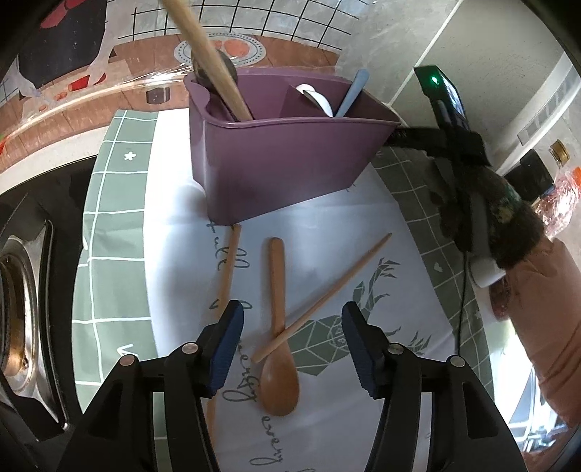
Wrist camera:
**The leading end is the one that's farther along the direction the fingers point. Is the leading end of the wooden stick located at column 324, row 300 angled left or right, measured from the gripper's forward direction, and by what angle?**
49° right

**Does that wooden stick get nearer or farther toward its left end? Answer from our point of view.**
nearer

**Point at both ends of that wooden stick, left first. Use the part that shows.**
column 253, row 361 and column 390, row 232

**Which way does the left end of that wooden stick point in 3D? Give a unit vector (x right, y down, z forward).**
[-0.71, 0.46, -0.54]

